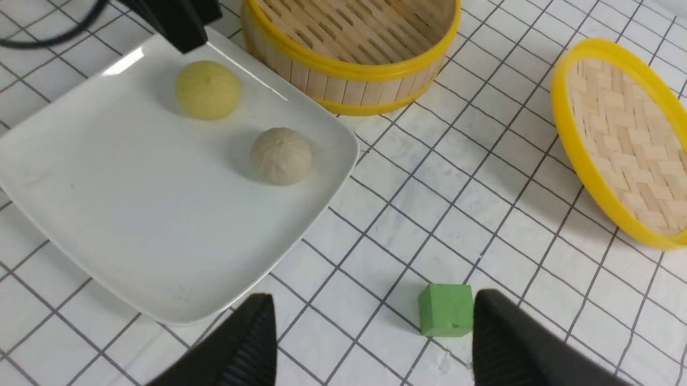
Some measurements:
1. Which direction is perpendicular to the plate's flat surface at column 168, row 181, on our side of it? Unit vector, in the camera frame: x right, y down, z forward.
x=0.15, y=-0.46, z=-0.88
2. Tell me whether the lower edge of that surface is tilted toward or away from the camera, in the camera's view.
toward the camera
